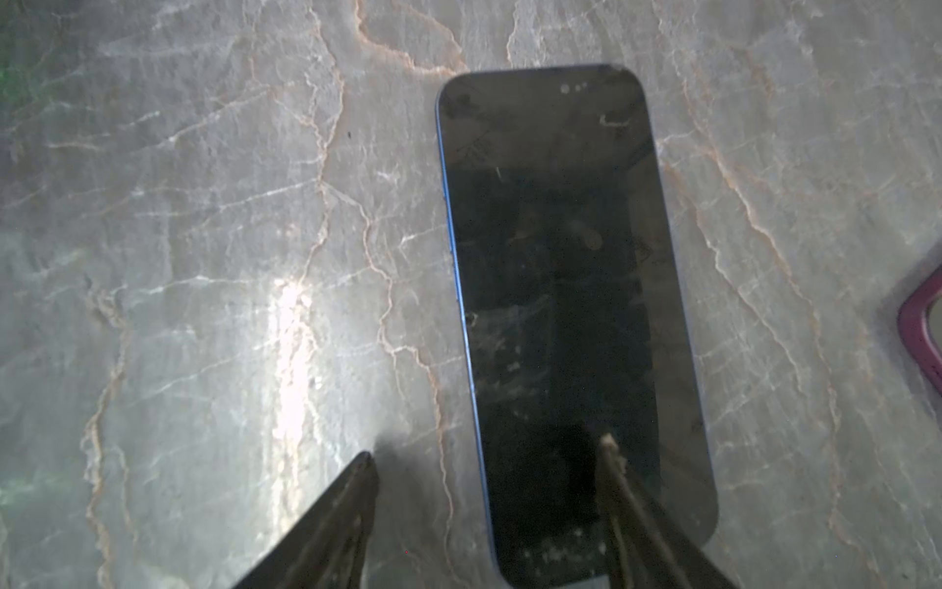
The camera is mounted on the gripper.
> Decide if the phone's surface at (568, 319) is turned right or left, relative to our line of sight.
right
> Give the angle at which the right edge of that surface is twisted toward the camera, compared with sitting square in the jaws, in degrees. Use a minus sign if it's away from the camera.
-8
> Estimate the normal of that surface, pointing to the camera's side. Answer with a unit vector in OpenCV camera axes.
[0.12, -0.08, -0.99]
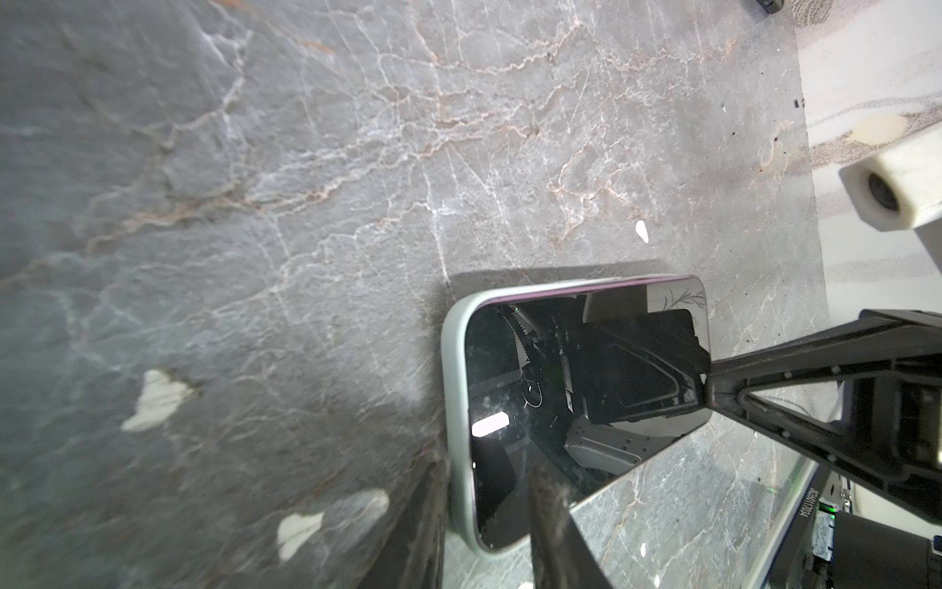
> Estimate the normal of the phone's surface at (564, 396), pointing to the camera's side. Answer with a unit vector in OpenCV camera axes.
[0.50, -0.03, -0.87]
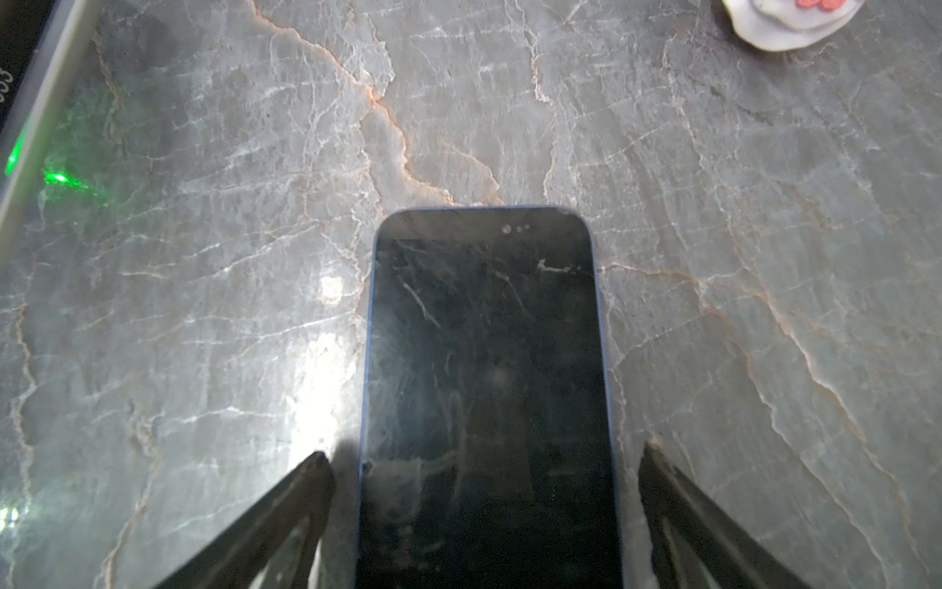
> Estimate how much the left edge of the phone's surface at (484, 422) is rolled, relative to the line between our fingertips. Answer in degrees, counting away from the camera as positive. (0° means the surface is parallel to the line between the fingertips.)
-1
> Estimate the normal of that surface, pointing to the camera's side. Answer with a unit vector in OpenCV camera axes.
[-0.01, -0.22, -0.98]
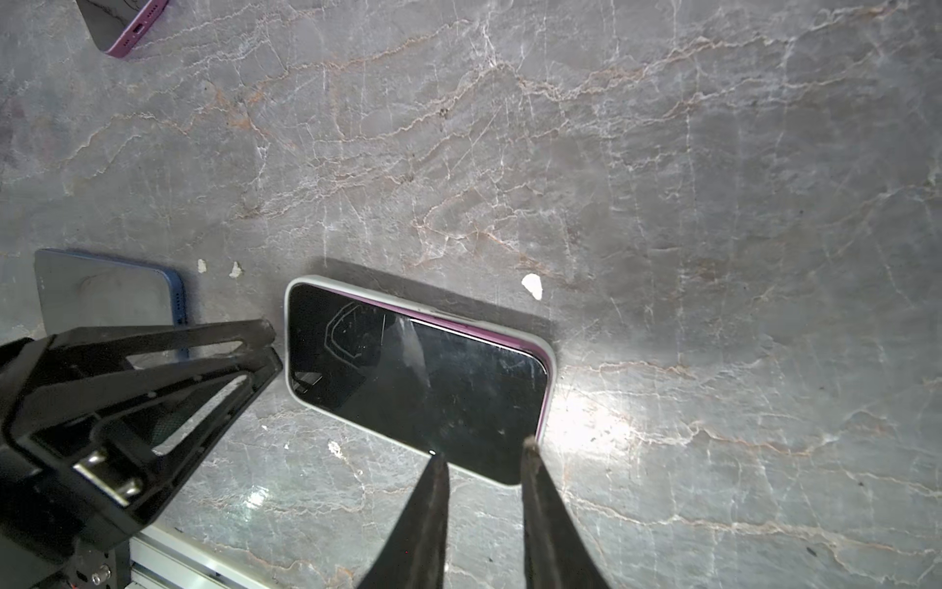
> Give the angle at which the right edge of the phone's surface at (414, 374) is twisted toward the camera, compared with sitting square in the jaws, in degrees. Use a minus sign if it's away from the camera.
17
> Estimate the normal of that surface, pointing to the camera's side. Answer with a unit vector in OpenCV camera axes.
[-0.32, 0.18, -0.93]
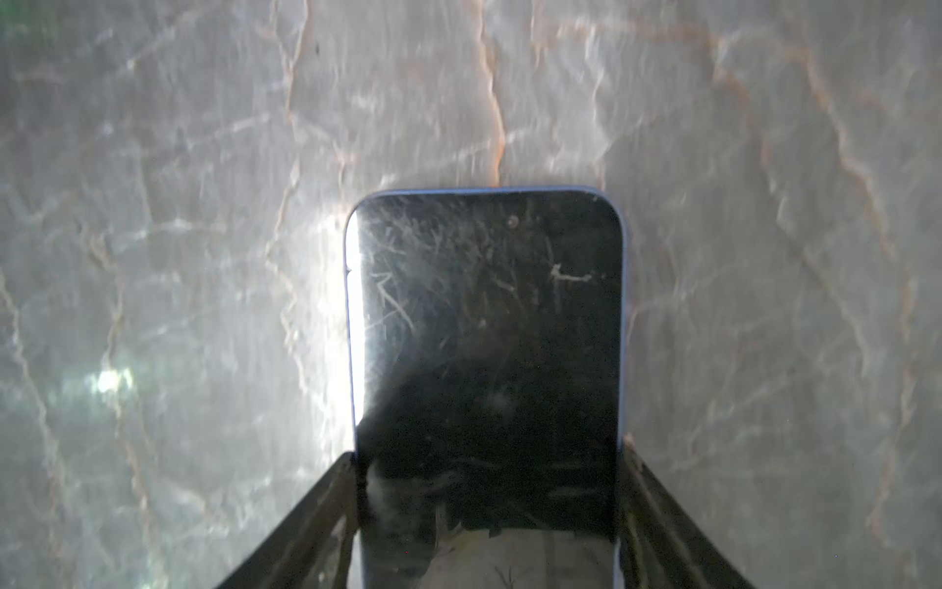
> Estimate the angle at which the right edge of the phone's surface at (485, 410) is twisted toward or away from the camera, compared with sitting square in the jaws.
2 degrees toward
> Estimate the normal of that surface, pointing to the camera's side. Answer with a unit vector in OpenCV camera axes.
[-0.06, 0.11, -0.99]
